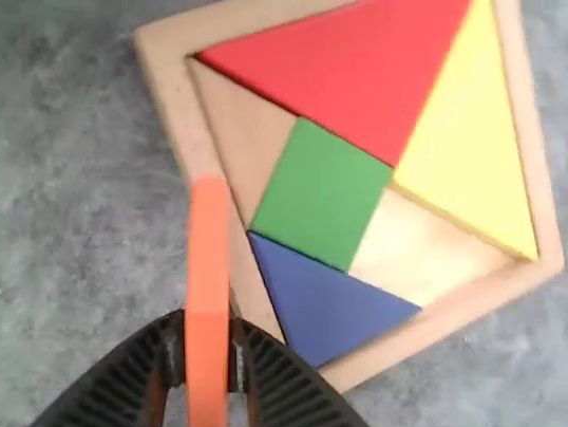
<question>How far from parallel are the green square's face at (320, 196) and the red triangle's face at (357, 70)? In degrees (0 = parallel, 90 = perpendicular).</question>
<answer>1 degree.</answer>
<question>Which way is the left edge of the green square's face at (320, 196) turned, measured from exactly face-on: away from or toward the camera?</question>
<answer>Toward.</answer>
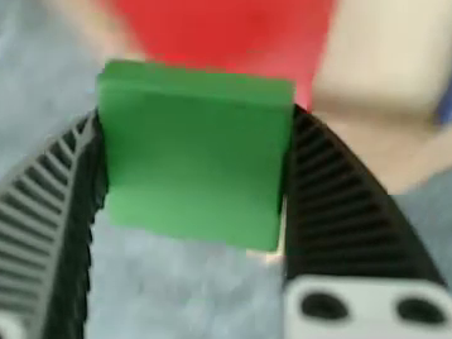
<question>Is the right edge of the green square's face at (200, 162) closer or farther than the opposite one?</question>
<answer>Closer.</answer>
